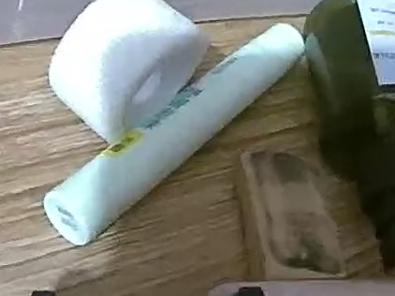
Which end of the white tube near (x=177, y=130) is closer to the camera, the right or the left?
left

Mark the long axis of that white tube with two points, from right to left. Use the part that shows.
(x=296, y=29) and (x=58, y=232)

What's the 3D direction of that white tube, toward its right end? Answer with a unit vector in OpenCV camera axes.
[0.57, -0.52, 0.63]

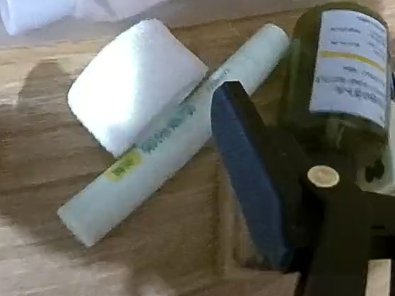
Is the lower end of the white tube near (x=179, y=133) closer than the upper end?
yes

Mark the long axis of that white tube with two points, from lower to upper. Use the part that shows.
(x=72, y=233) and (x=276, y=24)

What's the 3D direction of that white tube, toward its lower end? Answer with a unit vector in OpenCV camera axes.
[-0.60, 0.67, -0.44]

